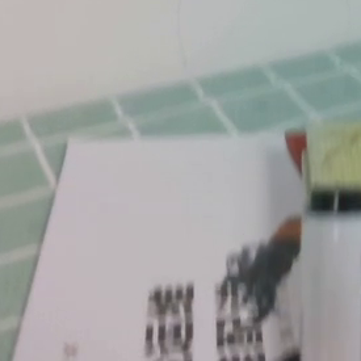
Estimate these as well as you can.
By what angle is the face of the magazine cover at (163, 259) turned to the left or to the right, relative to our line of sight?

left by 7 degrees

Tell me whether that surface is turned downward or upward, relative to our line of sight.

up

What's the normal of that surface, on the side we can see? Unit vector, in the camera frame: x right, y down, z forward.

x=-0.06, y=-0.81, z=-0.58

